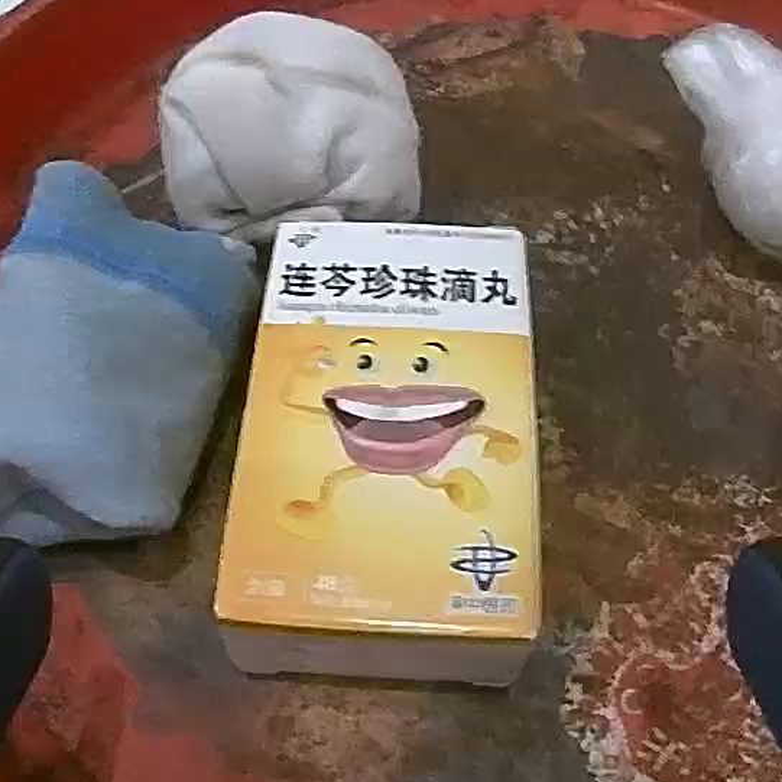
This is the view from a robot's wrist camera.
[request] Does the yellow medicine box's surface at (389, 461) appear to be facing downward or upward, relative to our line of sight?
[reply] Up
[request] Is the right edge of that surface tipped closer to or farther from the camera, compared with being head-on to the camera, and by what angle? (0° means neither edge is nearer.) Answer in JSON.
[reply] {"direction": "none", "degrees": 0}
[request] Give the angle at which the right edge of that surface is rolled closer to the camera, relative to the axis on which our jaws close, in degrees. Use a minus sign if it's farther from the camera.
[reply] 1
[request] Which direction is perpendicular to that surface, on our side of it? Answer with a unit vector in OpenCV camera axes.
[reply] x=0.00, y=-0.54, z=-0.84
